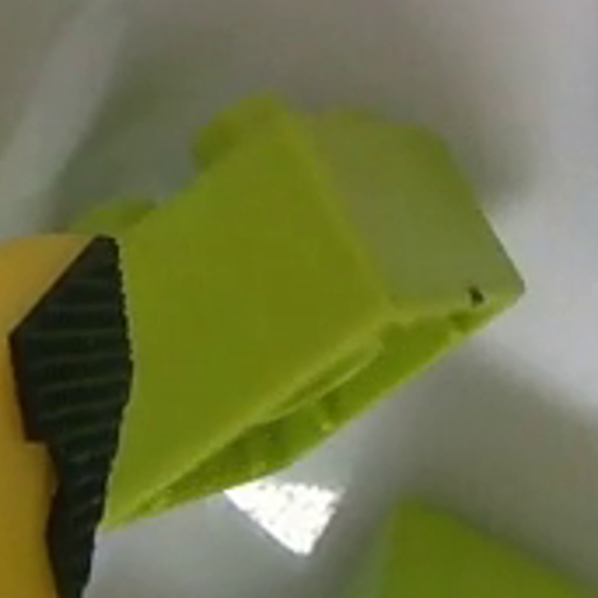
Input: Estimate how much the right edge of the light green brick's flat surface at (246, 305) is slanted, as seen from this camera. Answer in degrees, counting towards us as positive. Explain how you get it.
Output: Normal (right, down, forward): (-0.46, -0.03, -0.89)
Result: 29
